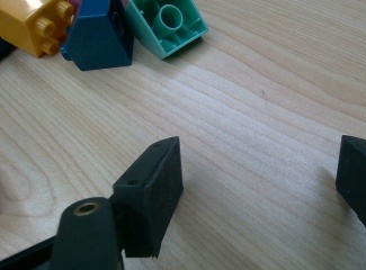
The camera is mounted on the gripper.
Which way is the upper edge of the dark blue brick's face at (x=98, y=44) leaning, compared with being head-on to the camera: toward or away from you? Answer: toward
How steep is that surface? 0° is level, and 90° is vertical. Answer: 89°
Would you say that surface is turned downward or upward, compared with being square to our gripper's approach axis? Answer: down
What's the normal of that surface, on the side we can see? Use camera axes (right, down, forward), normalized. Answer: [0.04, 0.87, -0.50]
